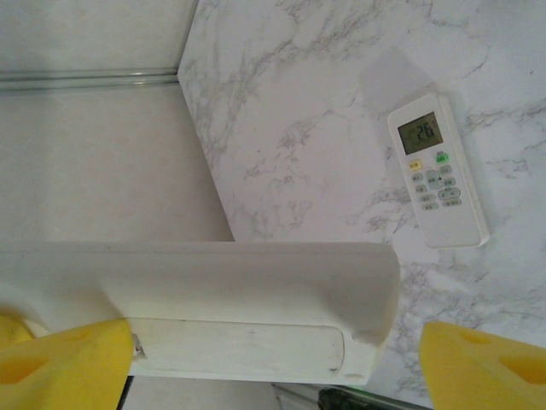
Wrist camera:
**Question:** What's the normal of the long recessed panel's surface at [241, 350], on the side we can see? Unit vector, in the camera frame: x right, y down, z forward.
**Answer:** x=-0.08, y=0.51, z=-0.86

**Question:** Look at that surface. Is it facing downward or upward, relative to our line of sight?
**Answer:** Down

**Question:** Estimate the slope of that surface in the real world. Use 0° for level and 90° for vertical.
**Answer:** 52°

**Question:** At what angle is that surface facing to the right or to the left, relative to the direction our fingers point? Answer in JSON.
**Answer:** {"direction": "left", "degrees": 4}

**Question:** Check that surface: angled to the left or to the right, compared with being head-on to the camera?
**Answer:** Left

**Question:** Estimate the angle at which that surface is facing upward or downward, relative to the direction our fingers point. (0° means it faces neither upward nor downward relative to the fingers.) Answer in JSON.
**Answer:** {"direction": "down", "degrees": 7}

